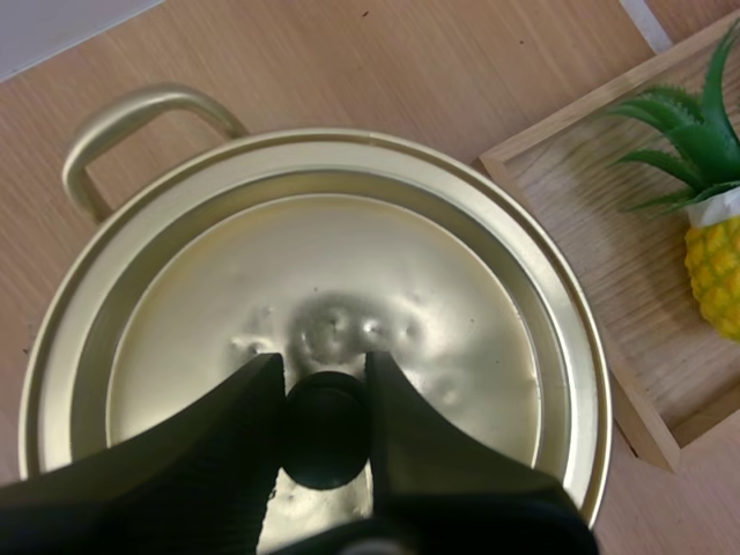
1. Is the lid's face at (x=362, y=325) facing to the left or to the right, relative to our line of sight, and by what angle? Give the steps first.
Normal (right, down, forward): [0.03, -0.06, -1.00]
Result: 1° right
